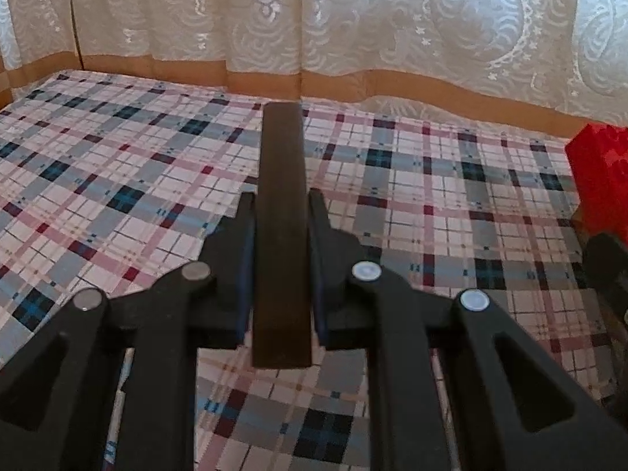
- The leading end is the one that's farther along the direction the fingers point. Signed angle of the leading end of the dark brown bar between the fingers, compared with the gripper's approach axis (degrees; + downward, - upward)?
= -31
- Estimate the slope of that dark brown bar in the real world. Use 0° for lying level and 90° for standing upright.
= 17°.
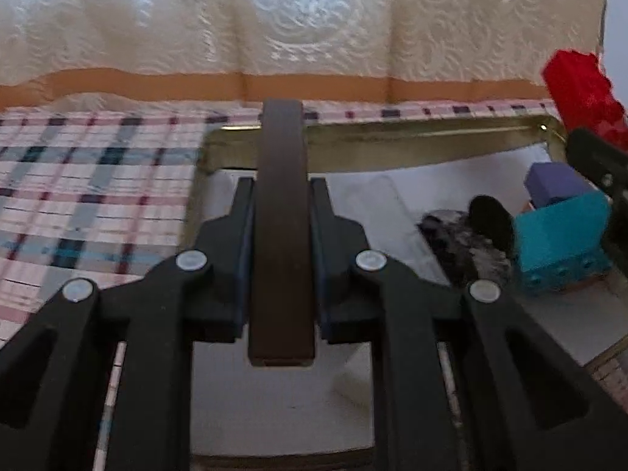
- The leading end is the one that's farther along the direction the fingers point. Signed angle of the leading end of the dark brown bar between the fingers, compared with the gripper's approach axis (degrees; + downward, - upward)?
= -24
